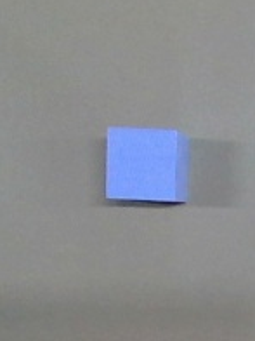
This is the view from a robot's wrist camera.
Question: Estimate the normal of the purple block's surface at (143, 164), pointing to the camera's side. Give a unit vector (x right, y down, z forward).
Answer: (-0.25, -0.06, -0.97)

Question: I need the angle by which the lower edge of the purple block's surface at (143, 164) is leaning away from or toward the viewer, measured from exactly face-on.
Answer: Toward by 4 degrees

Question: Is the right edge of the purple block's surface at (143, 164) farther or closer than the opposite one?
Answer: Closer

